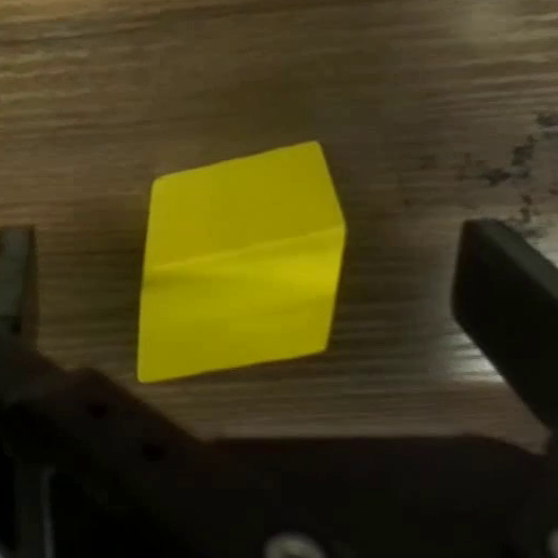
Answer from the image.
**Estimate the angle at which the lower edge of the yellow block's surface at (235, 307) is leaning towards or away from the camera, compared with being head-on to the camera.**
40 deg away

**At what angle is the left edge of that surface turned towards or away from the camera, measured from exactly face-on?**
3 deg towards

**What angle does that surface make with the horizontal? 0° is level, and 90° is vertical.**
3 deg

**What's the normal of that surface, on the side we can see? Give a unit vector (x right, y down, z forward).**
x=0.09, y=0.62, z=-0.78

